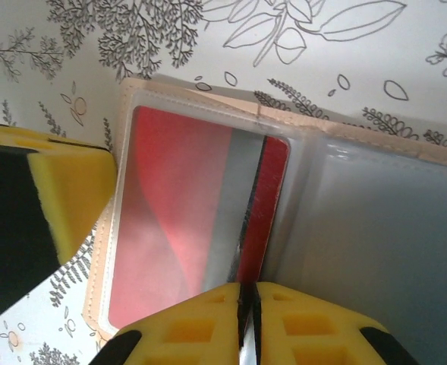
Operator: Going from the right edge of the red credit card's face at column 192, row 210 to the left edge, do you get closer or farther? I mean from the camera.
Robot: Farther.
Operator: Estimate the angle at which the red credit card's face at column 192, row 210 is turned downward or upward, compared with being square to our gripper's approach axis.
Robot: 19 deg upward.
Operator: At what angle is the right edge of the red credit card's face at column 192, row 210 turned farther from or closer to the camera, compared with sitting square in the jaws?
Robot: 25 deg closer to the camera.
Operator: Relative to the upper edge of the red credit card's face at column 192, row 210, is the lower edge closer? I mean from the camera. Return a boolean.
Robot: False
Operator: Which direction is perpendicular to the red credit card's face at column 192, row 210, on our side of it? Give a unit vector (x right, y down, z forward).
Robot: [-0.49, 0.10, -0.87]
